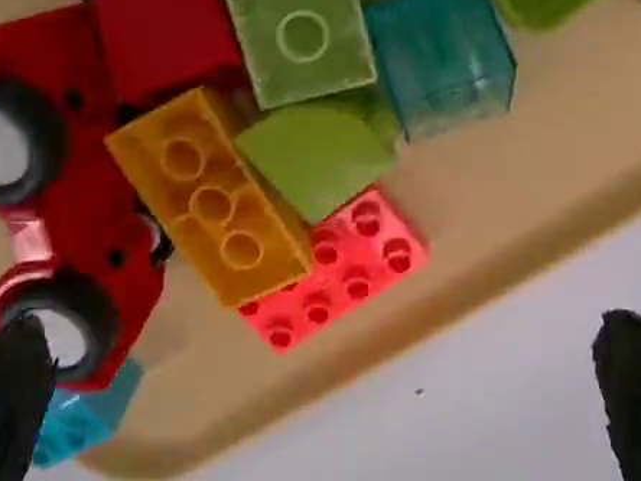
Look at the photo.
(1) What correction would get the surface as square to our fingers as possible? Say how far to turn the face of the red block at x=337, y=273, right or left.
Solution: turn it 2 degrees right
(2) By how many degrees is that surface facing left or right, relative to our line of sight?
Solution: 1 degree left
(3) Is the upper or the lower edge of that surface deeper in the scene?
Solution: lower
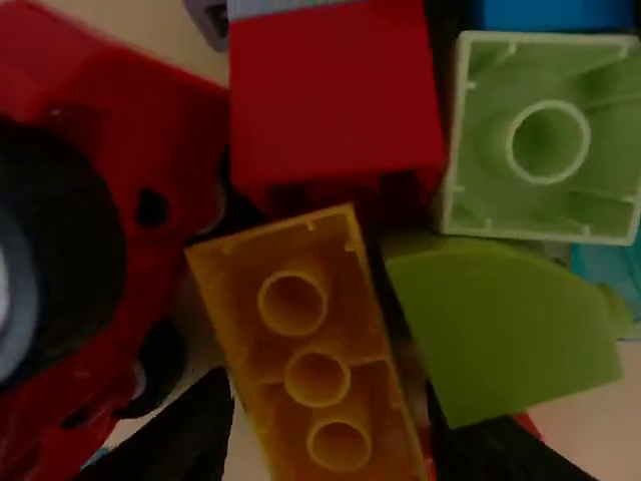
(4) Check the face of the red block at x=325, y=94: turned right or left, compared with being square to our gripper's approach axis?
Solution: left
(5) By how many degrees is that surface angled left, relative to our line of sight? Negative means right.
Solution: 9
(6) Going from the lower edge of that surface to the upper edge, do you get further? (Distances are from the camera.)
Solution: yes
